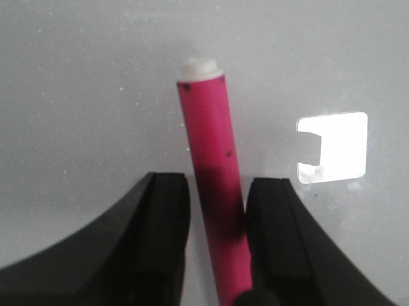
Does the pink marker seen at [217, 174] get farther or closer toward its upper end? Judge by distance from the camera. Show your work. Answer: Ends: upper [197, 57]; lower [238, 304]
Axis, lower to upper (right, down, forward): [-0.16, -0.91, -0.38]
Result: closer
